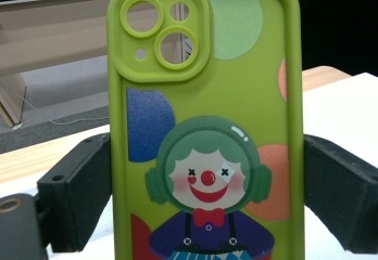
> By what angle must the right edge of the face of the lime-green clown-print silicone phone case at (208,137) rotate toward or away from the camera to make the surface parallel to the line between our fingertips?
turn it away from the camera by 3 degrees
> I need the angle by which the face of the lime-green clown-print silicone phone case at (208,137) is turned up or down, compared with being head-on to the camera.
down by 2 degrees
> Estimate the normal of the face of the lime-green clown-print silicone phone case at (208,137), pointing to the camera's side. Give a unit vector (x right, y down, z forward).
[-0.02, 0.00, -1.00]
